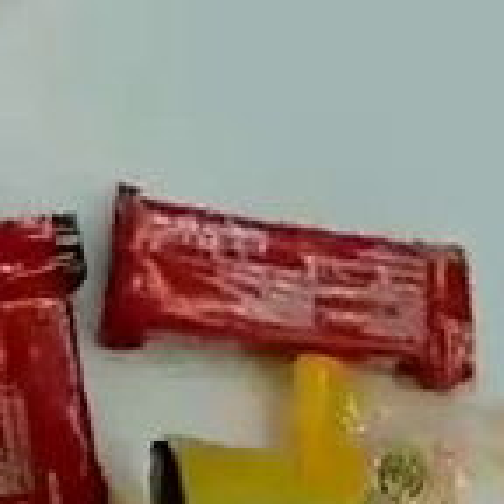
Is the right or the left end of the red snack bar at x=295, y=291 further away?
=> Right.
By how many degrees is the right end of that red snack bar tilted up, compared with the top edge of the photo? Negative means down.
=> -8
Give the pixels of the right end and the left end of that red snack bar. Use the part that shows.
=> x=485, y=315 and x=105, y=261
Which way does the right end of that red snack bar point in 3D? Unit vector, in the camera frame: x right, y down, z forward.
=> [0.96, 0.16, 0.23]
